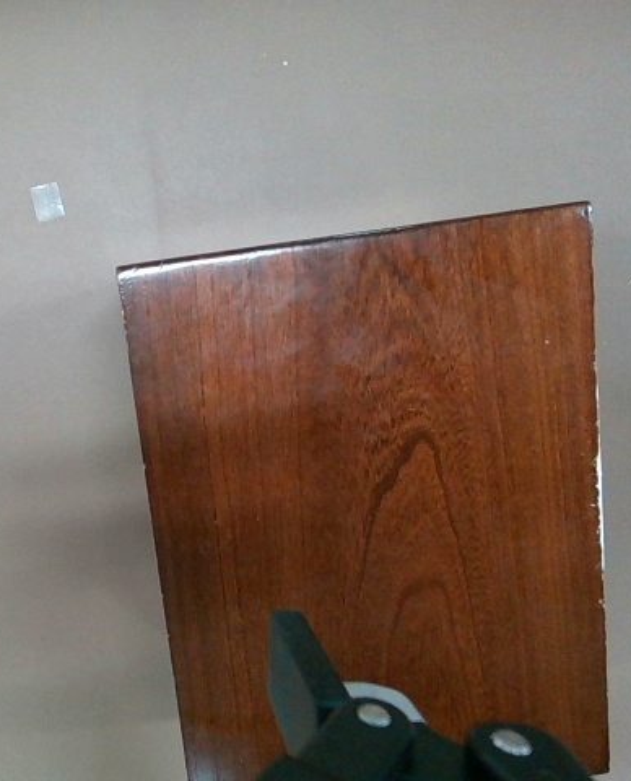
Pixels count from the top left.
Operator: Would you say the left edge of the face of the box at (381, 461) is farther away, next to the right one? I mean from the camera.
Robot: no
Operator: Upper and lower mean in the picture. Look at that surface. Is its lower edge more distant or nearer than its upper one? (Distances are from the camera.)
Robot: more distant
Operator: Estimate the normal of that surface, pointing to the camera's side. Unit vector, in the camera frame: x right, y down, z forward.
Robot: (0.27, 0.14, -0.95)
